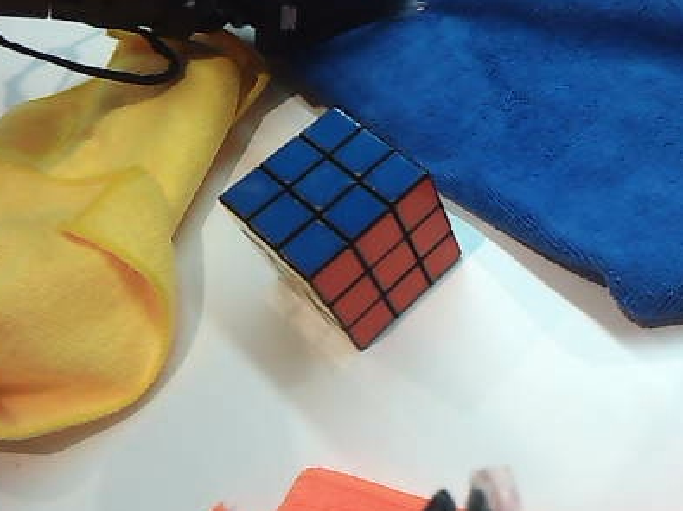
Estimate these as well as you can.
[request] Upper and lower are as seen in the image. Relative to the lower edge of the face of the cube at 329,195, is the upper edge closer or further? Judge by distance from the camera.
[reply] further
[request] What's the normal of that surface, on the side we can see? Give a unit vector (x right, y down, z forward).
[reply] [-0.32, -0.52, -0.79]
